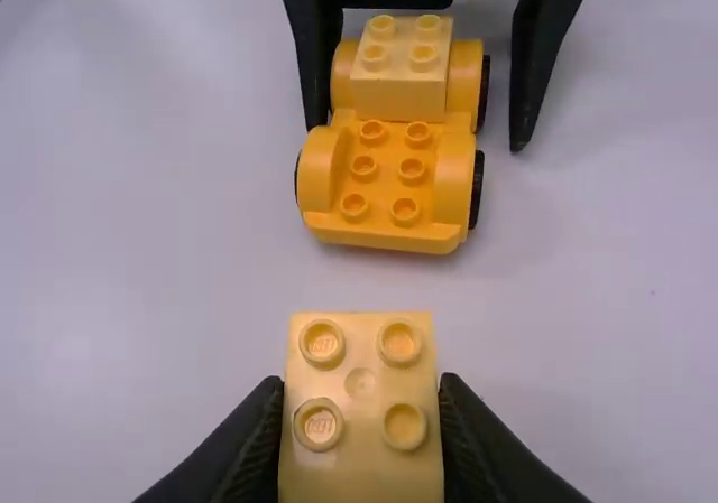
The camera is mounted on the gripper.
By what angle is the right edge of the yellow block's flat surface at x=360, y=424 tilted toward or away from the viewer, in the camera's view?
1° toward

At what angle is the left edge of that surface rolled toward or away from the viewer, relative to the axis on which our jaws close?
1° away

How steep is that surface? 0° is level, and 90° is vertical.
7°

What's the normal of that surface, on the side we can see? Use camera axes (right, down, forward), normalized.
[-0.03, -0.46, -0.89]

